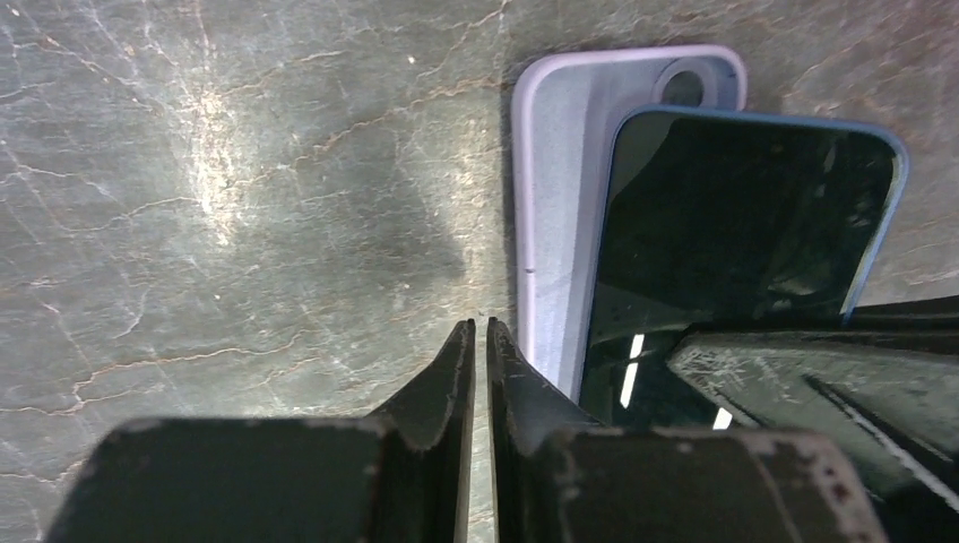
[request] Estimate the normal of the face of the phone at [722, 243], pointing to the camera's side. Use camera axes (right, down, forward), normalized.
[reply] [-0.54, 0.38, -0.75]
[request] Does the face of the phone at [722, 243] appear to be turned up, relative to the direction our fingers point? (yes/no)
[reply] Yes
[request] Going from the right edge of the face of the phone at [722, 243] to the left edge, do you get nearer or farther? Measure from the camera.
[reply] Farther
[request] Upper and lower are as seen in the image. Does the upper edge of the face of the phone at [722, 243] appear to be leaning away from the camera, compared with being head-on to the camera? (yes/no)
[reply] No
